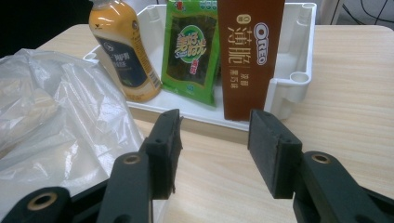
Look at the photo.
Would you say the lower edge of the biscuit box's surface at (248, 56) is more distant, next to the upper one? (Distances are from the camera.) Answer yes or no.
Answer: yes
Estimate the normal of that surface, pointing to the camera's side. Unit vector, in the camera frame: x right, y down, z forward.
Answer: (-0.25, 0.71, -0.66)
